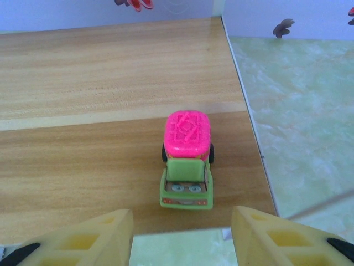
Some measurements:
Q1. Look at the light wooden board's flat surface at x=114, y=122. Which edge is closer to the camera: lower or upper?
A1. Lower.

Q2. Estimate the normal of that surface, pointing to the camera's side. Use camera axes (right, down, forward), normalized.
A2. x=-0.04, y=-0.49, z=-0.87

